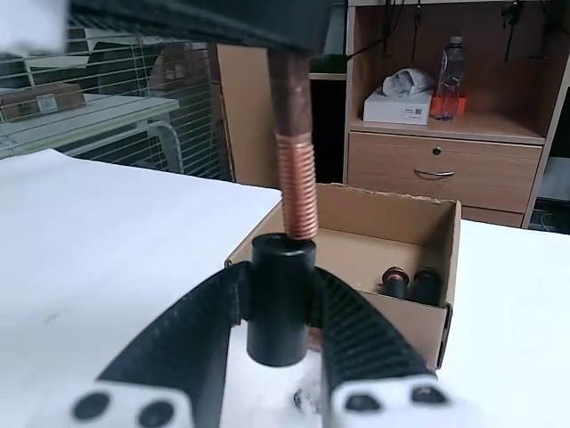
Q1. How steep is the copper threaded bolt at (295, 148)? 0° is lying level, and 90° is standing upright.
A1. 86°

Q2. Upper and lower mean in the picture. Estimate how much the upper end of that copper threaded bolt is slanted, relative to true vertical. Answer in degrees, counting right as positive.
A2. -3

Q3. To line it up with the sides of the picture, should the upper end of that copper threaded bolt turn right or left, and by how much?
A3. Turn it 4° right

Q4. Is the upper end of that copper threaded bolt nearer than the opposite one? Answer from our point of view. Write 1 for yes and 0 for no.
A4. 1

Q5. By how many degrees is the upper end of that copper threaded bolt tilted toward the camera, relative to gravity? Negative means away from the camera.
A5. -3

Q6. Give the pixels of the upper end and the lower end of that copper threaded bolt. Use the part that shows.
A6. (288, 49) and (301, 239)

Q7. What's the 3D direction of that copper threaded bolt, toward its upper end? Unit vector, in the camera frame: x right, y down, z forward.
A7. x=-0.08, y=-0.92, z=-0.38

